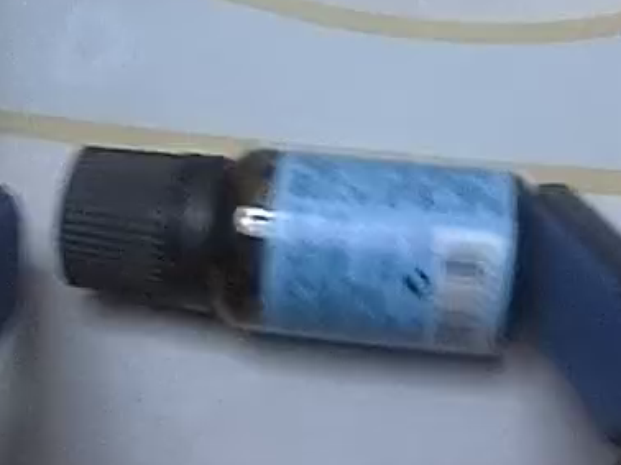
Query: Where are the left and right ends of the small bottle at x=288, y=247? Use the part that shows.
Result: x=61, y=204 and x=515, y=283
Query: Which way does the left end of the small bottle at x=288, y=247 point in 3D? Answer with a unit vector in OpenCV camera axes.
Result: (-0.97, -0.17, 0.15)
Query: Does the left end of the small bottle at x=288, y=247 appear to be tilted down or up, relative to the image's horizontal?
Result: Up.
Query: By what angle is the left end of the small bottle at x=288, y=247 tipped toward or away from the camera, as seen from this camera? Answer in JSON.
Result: {"direction": "away", "degrees": 10}
